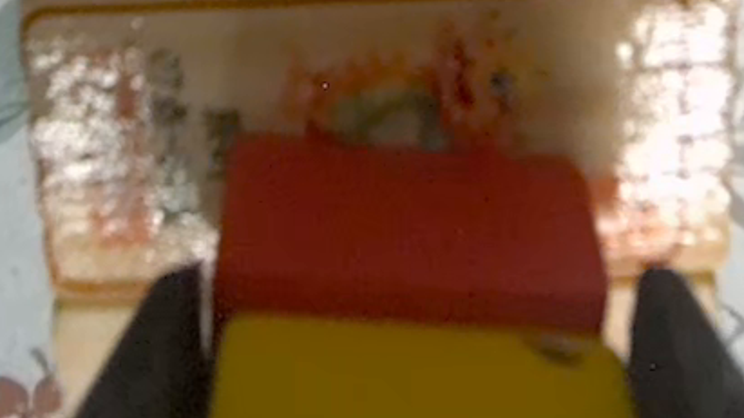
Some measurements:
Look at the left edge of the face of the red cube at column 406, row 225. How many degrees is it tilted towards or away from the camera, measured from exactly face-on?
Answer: towards by 6 degrees
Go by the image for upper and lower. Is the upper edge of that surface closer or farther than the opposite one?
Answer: farther
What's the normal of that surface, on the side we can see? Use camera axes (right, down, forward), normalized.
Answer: x=0.06, y=-0.76, z=-0.64
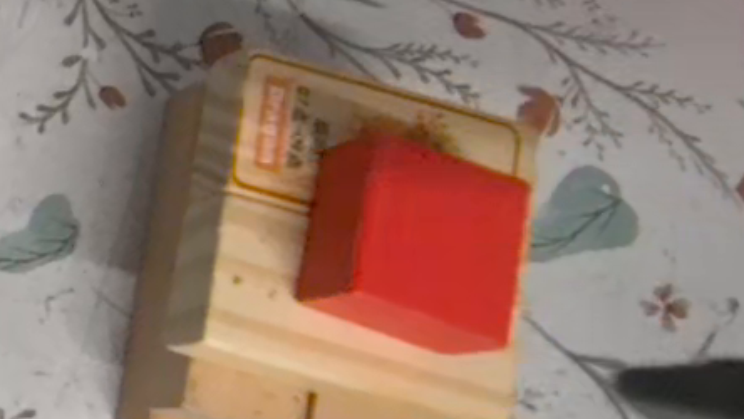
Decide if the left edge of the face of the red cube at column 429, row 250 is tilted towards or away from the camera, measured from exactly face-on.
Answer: towards
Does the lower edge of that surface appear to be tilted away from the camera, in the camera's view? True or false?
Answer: false
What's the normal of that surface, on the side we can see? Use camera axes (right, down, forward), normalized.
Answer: x=0.60, y=-0.17, z=-0.78
